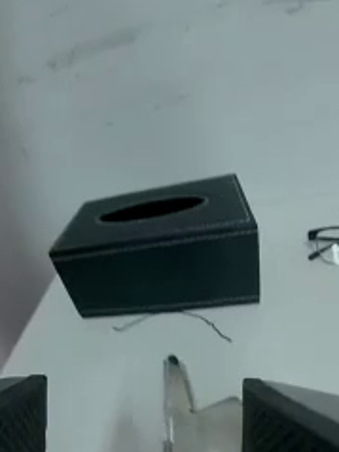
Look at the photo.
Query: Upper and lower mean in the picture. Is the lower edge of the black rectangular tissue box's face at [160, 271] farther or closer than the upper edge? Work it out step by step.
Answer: Normal (right, down, forward): x=-0.07, y=0.48, z=-0.87
Result: Farther.
